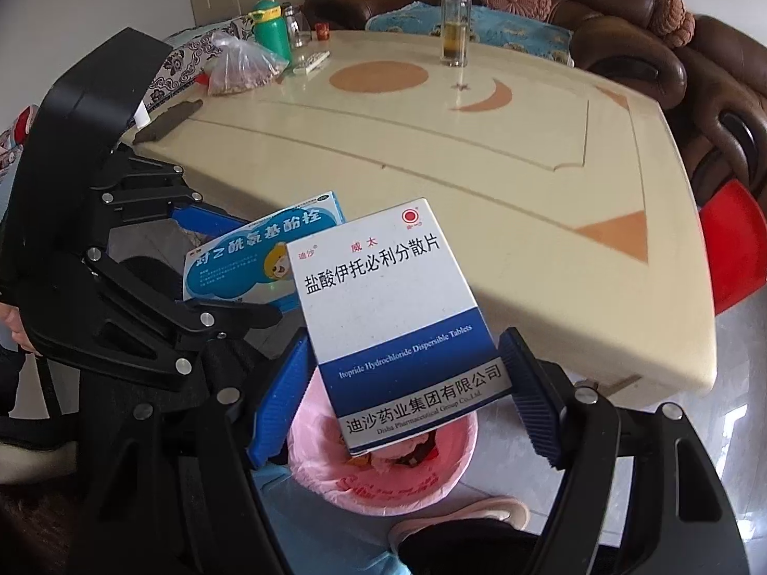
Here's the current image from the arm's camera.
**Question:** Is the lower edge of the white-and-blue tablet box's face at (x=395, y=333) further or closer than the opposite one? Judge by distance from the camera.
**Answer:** Closer.

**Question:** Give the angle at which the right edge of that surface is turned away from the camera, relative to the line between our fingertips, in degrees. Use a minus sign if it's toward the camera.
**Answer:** -2

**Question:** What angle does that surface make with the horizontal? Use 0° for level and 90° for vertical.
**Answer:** 13 degrees.

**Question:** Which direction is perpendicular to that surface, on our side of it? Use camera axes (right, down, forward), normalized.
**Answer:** [-0.10, -0.31, -0.94]

